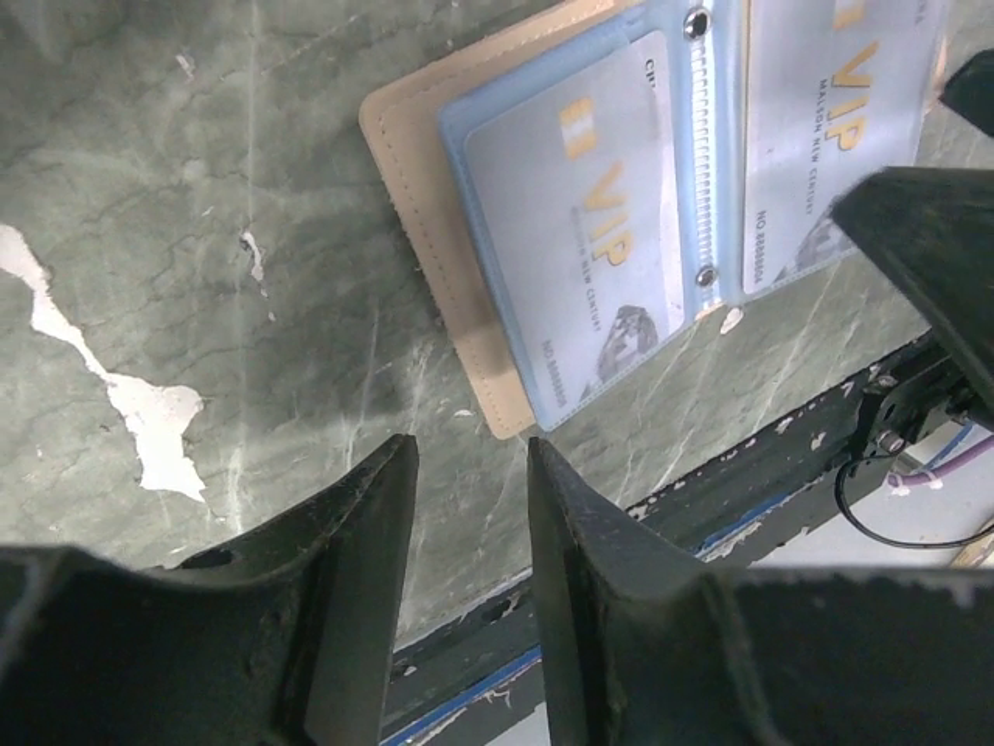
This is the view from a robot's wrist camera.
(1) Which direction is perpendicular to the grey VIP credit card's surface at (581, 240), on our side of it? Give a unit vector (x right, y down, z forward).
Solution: (0.51, 0.48, -0.71)
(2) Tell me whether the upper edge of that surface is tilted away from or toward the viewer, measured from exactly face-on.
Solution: toward
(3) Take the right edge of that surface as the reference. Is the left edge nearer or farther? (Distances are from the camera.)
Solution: nearer
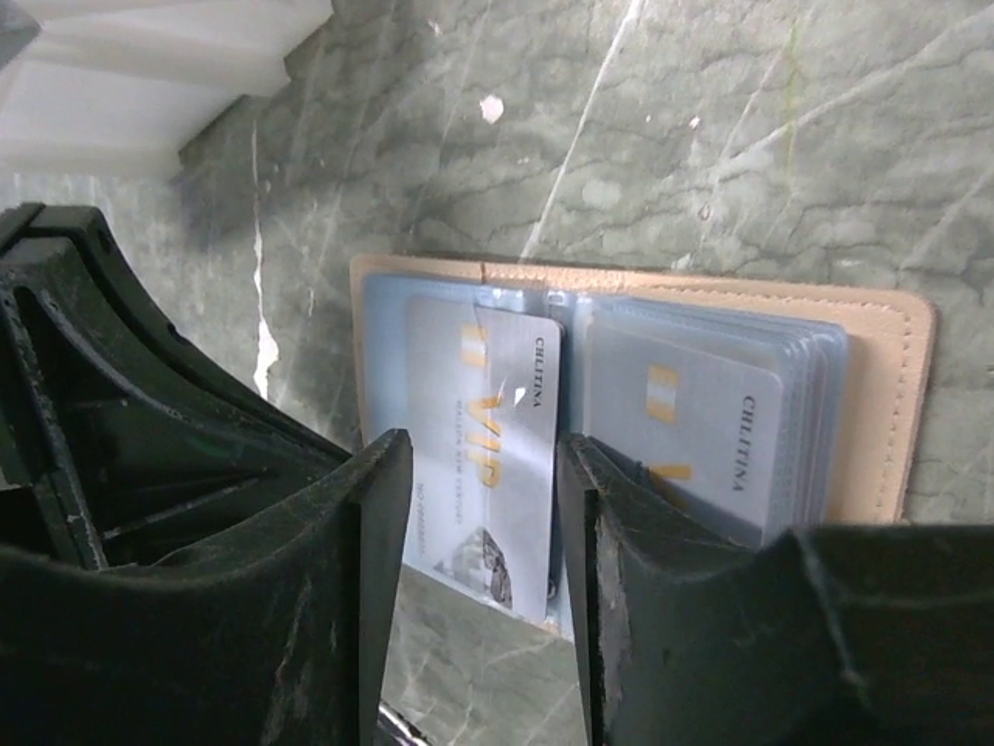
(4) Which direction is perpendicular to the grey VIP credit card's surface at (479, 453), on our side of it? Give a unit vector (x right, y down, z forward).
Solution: (-0.64, 0.19, -0.75)
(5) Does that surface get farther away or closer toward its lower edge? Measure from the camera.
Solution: farther away
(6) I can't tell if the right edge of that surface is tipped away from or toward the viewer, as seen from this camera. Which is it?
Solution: toward
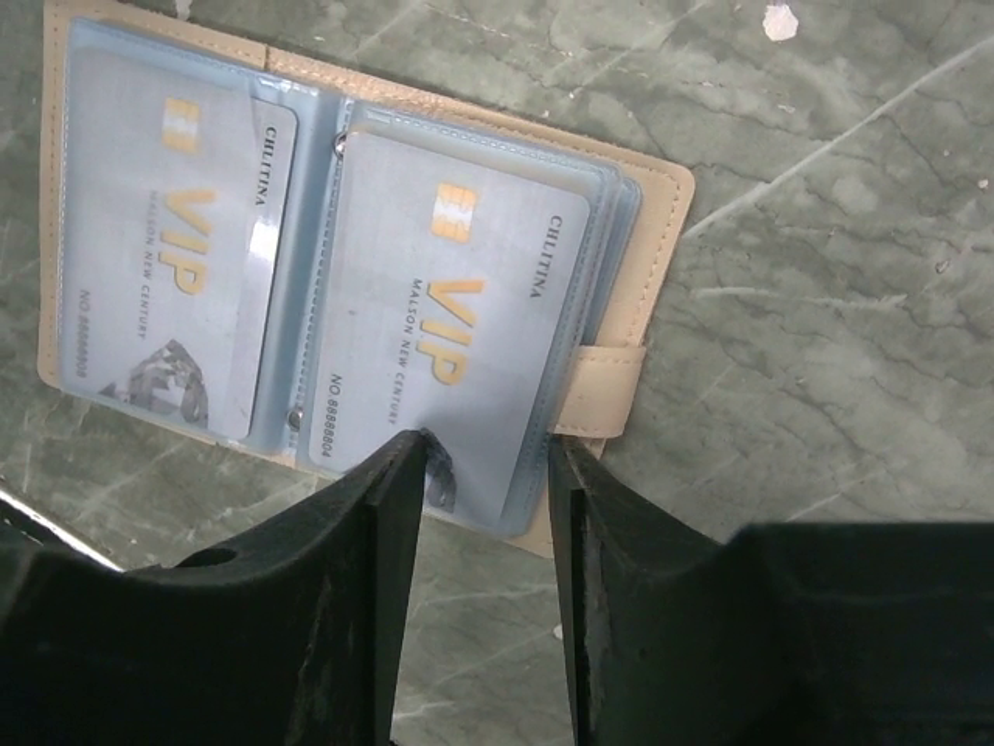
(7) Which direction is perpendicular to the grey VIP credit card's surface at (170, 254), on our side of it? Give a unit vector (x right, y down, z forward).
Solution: (-0.17, 0.29, -0.94)
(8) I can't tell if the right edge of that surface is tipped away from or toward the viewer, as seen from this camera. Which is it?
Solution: toward
